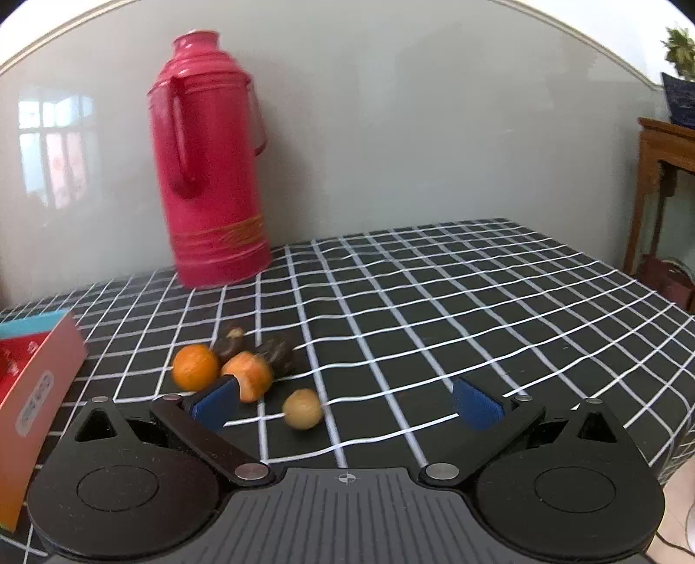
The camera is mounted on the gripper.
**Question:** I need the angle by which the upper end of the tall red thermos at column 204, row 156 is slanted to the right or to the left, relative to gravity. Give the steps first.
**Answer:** Ends: upper column 194, row 30; lower column 229, row 284
Axis, lower to upper (right, down, forward): (-0.06, -0.89, -0.45)
Up: (-0.06, -0.90, -0.43)
Result: left by 1°

